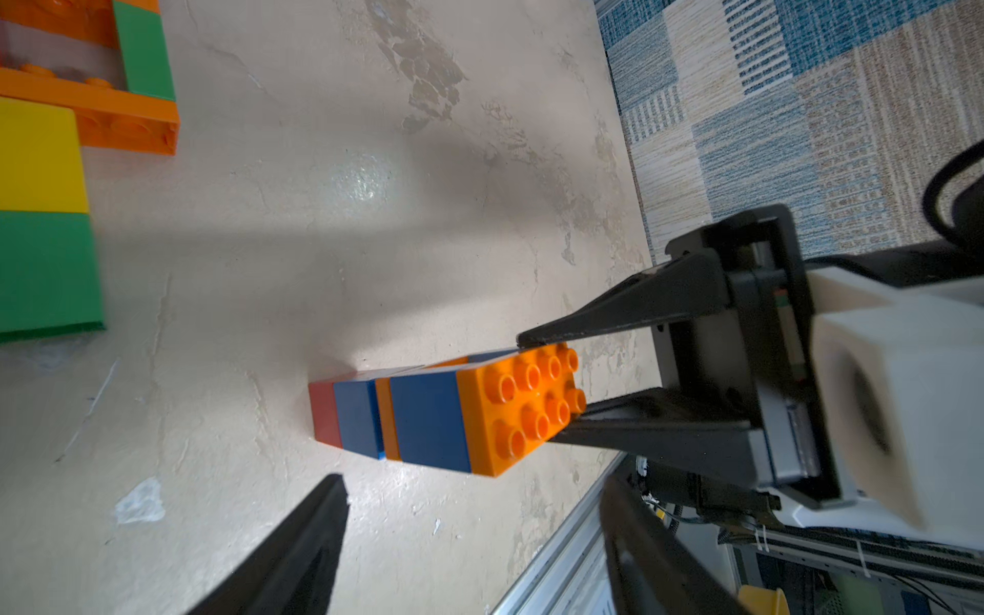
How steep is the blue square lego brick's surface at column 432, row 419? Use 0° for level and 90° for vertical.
85 degrees

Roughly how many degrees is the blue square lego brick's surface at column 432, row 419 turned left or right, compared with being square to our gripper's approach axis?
left by 42 degrees

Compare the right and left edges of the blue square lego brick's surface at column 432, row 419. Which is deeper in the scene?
the left edge

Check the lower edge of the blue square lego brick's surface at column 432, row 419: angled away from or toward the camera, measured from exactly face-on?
away from the camera

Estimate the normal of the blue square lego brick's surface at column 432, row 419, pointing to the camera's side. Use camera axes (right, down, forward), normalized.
(-0.61, 0.07, -0.79)

